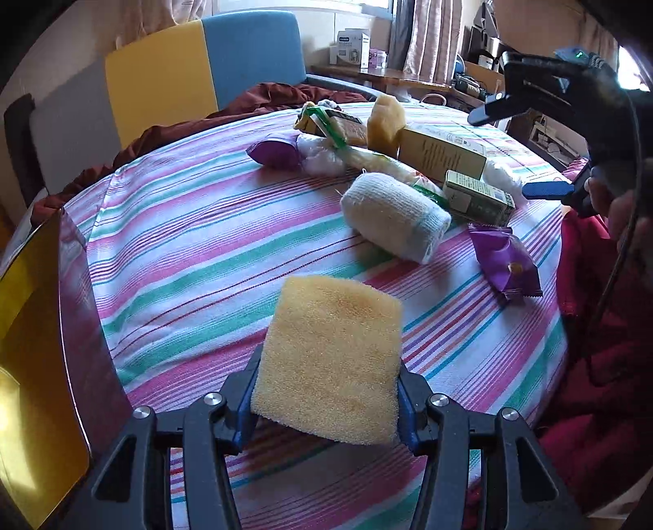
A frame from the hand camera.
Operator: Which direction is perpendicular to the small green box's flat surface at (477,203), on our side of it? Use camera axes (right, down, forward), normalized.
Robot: (-0.41, 0.65, -0.64)
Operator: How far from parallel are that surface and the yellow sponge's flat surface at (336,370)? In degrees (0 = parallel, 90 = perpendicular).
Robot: 87°
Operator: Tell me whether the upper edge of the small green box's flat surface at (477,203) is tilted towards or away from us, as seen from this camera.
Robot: towards us
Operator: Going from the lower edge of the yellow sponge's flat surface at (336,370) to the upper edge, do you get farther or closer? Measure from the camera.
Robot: farther
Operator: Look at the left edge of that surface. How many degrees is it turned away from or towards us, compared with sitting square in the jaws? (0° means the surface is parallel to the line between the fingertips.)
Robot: towards us by 6°
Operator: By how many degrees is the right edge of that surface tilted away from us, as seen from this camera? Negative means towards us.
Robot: 10
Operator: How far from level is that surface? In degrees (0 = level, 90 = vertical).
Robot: 6°
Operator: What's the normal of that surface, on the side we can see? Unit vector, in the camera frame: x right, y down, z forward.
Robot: (0.12, -0.61, -0.78)
